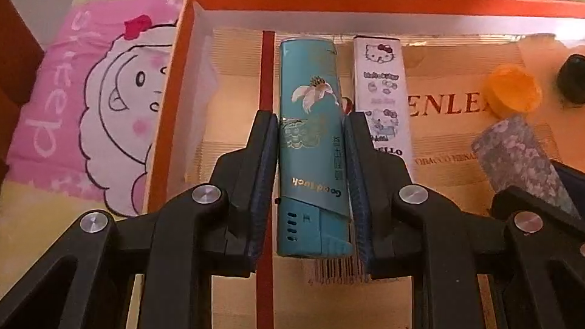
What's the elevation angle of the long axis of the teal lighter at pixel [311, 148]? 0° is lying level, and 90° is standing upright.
6 degrees
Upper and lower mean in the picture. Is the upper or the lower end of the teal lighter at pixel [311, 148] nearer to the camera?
the lower end
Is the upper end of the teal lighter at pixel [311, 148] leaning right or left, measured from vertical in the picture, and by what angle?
left by 2 degrees
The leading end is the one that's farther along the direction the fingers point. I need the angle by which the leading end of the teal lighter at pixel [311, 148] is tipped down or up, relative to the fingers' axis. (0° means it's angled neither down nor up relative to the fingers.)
up by 39 degrees
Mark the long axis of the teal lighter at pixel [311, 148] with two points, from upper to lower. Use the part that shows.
[308, 38] and [314, 257]
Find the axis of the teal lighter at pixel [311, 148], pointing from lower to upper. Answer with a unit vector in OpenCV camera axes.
x=-0.01, y=-0.97, z=0.25
